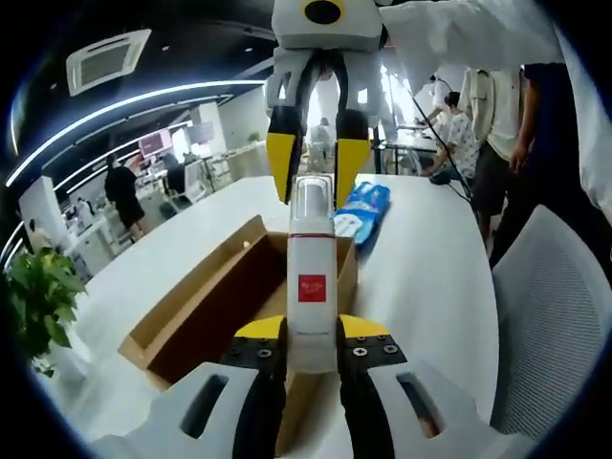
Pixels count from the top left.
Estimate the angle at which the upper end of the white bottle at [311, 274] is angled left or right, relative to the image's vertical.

0 deg

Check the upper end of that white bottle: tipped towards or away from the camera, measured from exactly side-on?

away from the camera

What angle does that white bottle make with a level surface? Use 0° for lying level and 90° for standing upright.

39 deg

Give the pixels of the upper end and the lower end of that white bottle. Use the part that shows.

[310, 175] and [311, 372]

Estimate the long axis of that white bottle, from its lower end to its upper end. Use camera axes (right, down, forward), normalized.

[0.01, -0.94, 0.34]

